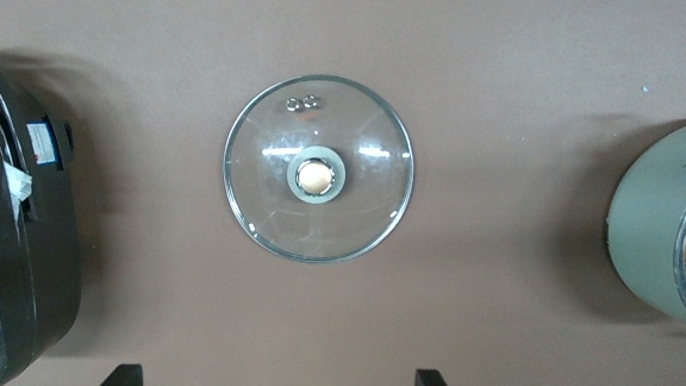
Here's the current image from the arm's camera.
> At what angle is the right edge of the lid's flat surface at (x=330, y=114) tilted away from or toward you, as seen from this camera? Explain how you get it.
Normal (right, down, forward): [0.03, 0.15, -0.99]
Result: 0°
